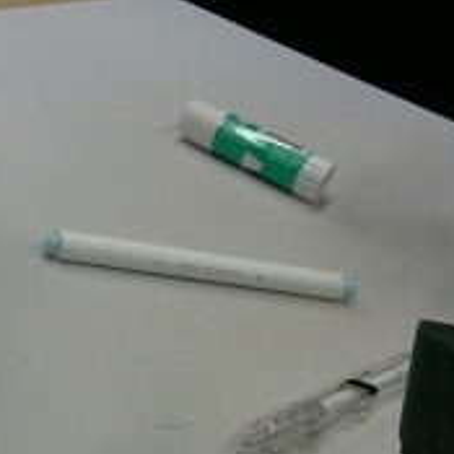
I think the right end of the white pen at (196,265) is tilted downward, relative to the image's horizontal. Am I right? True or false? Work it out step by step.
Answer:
Ends: right (356,289); left (44,243)
Result: True.
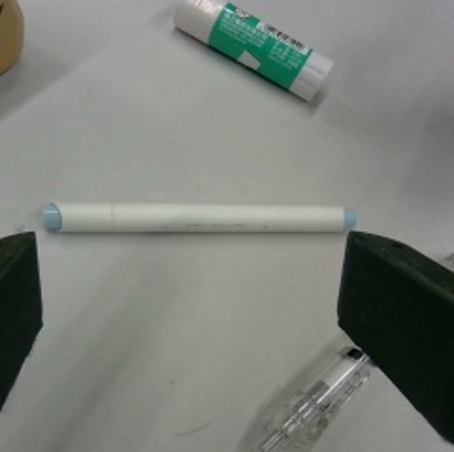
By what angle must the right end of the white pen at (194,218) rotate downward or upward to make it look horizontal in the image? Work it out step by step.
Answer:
Ends: right (355,219); left (44,218)
Result: 0 degrees.
